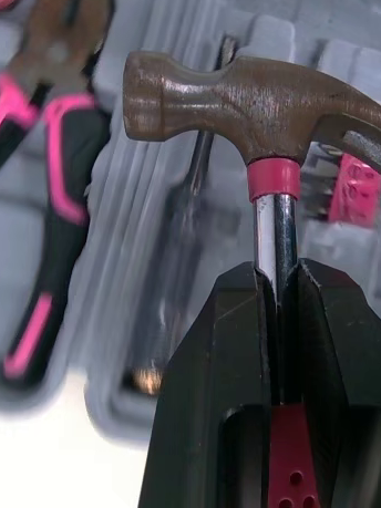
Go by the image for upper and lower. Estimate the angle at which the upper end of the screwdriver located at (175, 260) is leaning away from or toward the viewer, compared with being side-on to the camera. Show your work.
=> Ends: upper (203, 131); lower (146, 394)
Axis, lower to upper (right, down, forward): x=0.21, y=-0.98, z=0.06
Result: Away by 3°
